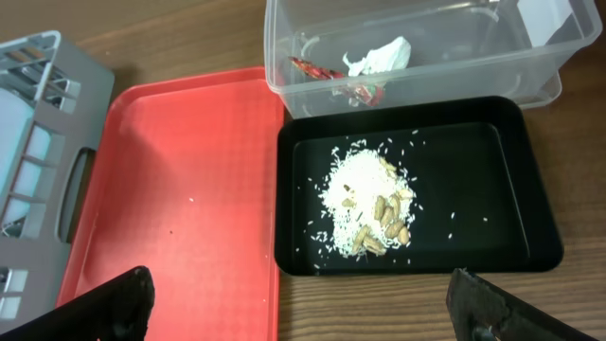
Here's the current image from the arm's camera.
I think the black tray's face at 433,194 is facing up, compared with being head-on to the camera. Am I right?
yes
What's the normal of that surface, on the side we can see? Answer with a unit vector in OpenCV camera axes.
[-0.21, -0.36, -0.91]
